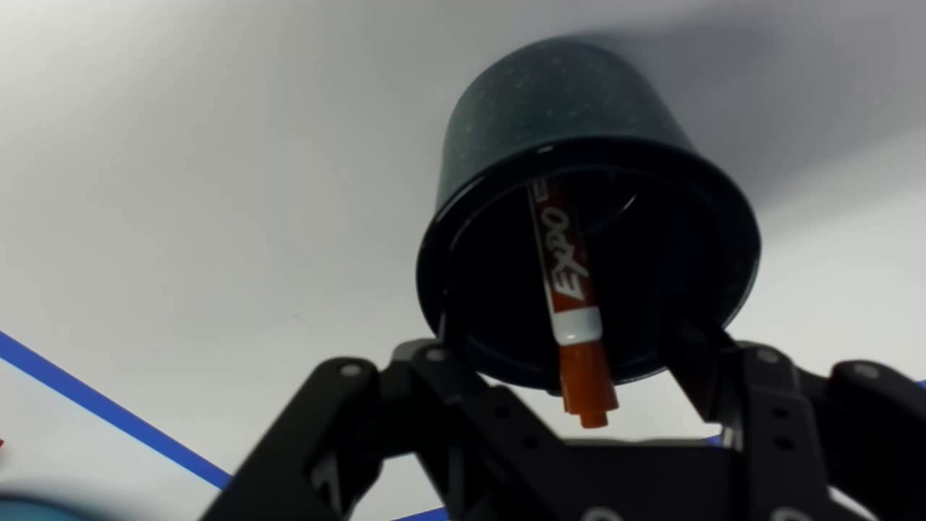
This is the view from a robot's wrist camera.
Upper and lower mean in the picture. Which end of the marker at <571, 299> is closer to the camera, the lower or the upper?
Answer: The lower end.
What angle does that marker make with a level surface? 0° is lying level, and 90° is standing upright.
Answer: 58°.
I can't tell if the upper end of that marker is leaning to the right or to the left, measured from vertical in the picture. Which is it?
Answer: To the left.
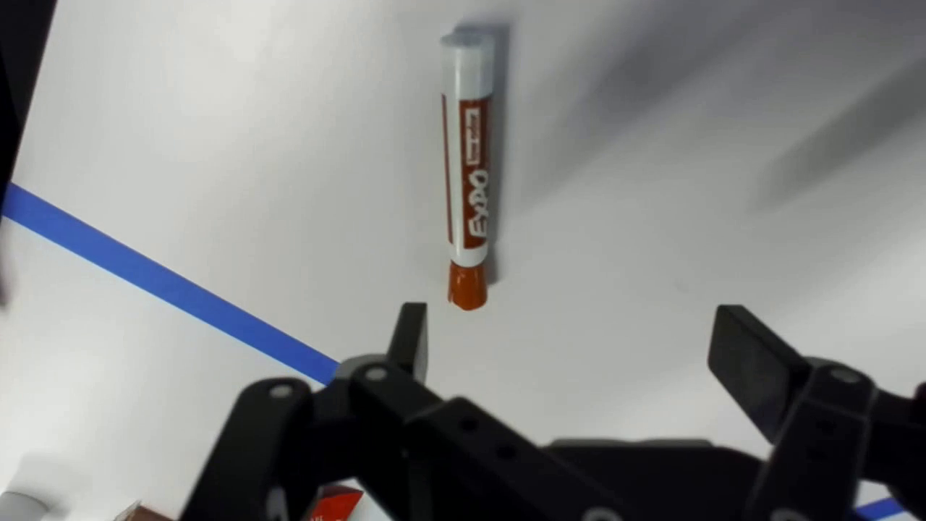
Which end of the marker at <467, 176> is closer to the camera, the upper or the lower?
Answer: The upper end.
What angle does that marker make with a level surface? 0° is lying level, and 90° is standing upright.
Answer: 1°.
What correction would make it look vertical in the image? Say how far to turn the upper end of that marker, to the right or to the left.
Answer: 0°.
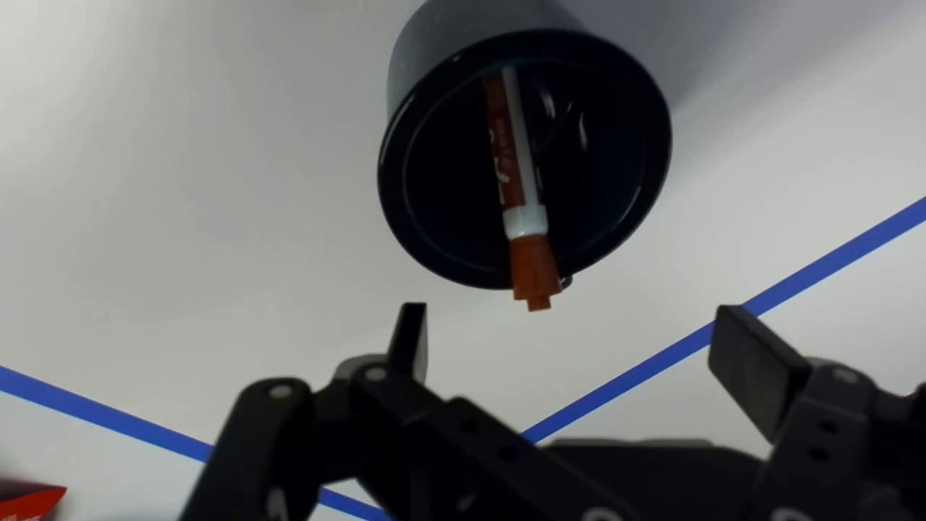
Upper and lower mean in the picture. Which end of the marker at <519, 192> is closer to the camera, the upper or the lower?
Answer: The lower end.
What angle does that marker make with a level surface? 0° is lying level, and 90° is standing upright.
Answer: 47°.
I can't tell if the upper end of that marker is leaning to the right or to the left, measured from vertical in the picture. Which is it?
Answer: To the left.
